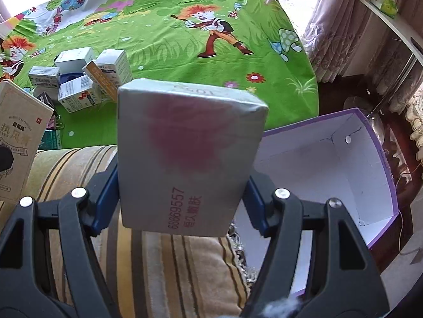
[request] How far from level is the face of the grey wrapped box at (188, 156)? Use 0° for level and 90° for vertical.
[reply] 51°
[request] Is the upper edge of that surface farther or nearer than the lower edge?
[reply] Nearer
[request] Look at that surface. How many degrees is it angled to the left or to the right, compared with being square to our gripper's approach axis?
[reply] To the left by 3°
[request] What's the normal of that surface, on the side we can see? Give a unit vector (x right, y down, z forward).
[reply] (0.10, 0.49, -0.86)
